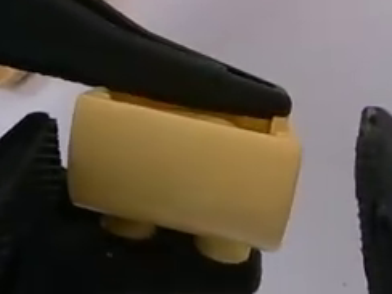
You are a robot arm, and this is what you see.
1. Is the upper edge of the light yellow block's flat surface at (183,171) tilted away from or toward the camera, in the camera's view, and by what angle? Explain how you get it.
Normal (right, down, forward): (-0.12, 0.27, -0.96)
Result: 18° toward the camera
